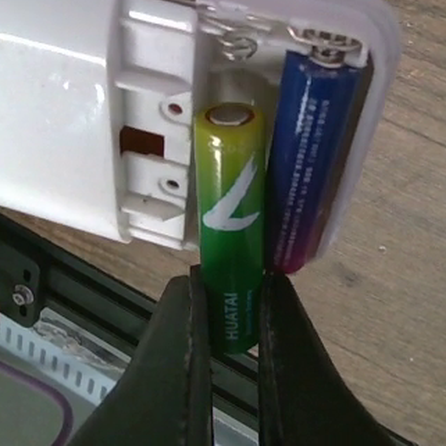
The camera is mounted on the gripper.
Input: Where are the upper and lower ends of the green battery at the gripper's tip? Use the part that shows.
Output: [230, 103] and [230, 353]
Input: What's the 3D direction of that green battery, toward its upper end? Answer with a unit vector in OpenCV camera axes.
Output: [-0.01, -0.77, -0.64]
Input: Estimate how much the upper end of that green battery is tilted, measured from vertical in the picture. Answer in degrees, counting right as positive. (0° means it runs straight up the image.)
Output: 0
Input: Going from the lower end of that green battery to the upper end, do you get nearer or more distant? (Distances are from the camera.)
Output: Nearer
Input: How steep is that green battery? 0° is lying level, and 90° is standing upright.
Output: 6 degrees
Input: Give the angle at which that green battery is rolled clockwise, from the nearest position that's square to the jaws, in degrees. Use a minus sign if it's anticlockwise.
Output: 1
